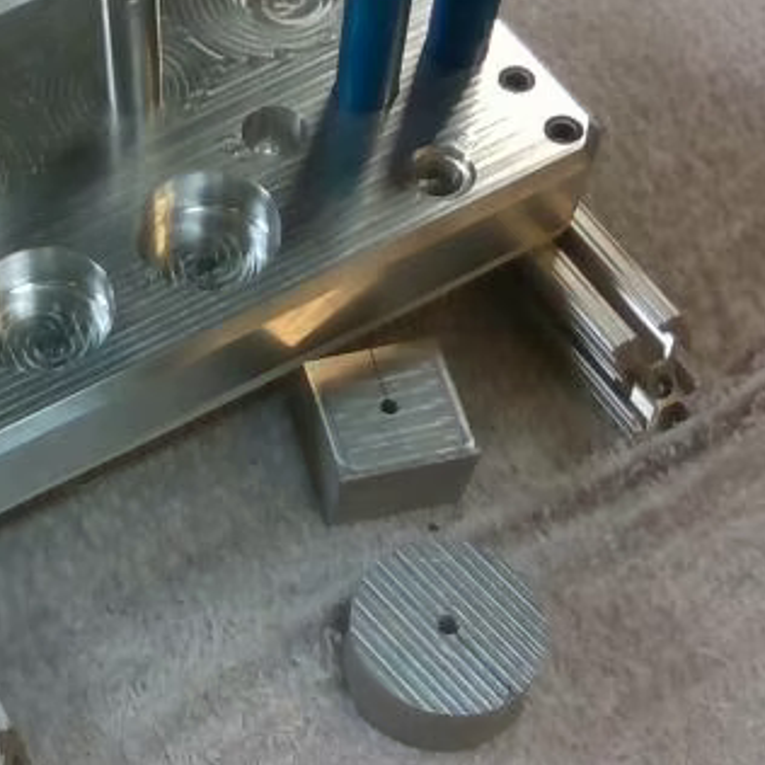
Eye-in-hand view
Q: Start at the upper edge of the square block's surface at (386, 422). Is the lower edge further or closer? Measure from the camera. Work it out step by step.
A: Normal (right, down, forward): (0.10, -0.51, -0.86)
Result: Closer
